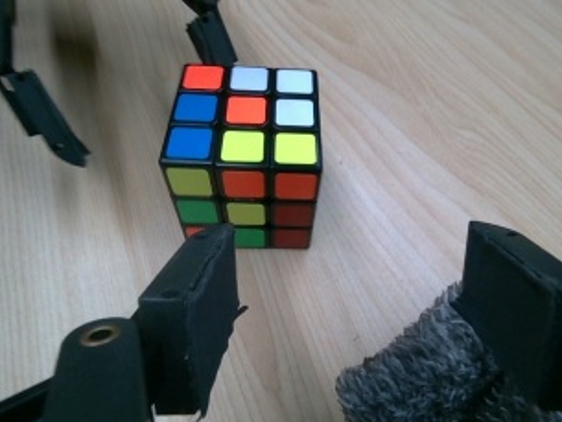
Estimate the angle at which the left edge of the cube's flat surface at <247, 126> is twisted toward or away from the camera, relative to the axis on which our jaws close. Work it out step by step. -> Normal (right, down, forward): x=0.01, y=-0.53, z=-0.85
Line between the fingertips: x=1.00, y=0.00, z=-0.08
Result: Toward by 5°.
